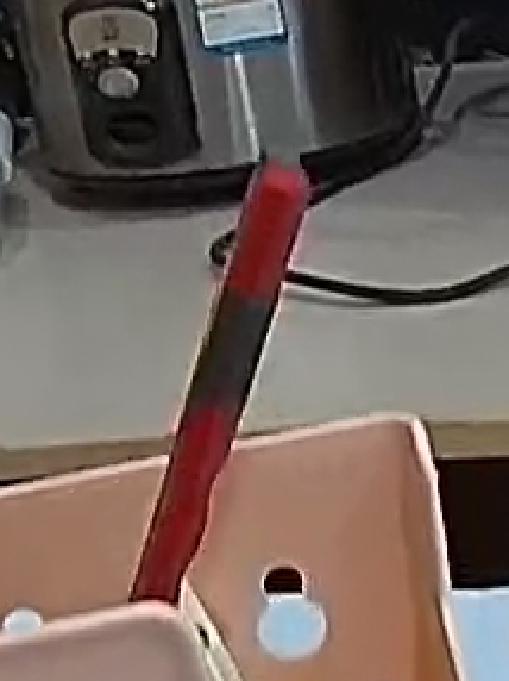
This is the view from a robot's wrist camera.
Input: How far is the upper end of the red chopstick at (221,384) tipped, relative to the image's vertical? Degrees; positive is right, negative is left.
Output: 17
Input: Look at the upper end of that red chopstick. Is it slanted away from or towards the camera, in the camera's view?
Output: Towards the camera
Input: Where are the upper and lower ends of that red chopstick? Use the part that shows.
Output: (290,164) and (152,605)
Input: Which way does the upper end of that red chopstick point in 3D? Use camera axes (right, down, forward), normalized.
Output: [0.29, -0.90, -0.33]
